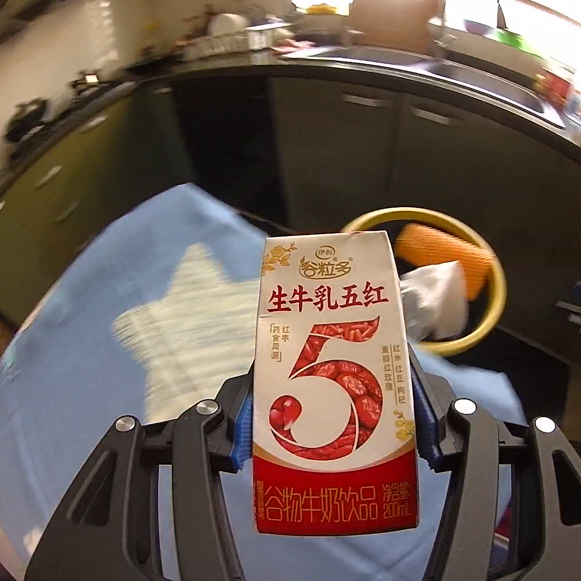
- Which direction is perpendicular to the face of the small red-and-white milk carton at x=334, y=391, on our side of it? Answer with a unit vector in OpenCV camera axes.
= (-0.17, -0.46, -0.87)
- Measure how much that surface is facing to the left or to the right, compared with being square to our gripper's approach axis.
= 5° to the left
